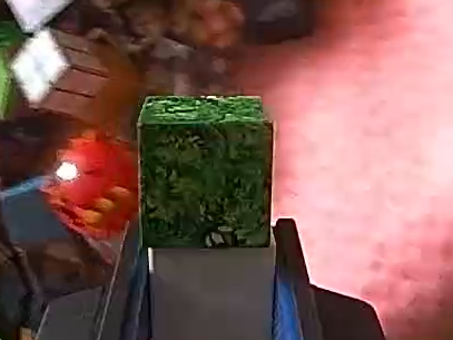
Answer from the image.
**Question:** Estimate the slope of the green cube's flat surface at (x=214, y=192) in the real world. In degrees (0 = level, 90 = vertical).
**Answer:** 29°

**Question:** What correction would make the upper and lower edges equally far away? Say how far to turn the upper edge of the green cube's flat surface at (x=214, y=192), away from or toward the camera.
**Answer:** Turn it away from the camera by 19°

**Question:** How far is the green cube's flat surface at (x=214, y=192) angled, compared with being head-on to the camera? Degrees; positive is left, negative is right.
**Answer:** 0

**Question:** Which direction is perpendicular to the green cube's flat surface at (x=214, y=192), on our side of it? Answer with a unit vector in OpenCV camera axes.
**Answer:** (0.01, 0.29, -0.96)

